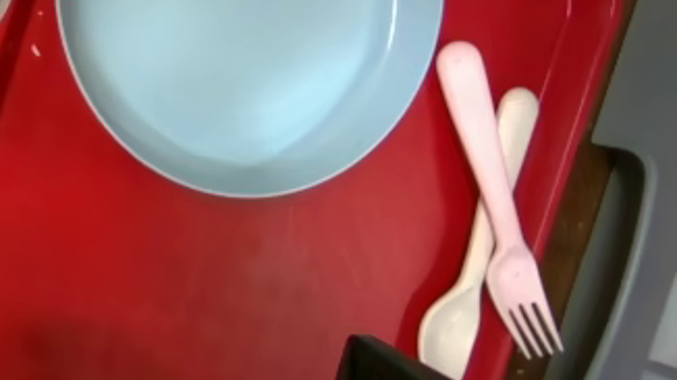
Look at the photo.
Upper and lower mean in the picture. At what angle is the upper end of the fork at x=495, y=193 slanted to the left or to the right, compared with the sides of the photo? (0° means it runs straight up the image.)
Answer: 15 degrees to the left.
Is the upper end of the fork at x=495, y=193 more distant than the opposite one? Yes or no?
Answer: No.
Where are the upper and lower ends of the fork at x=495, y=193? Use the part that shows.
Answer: x=454, y=42 and x=539, y=357
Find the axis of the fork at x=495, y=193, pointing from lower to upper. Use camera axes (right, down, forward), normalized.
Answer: (-0.23, -0.94, -0.24)
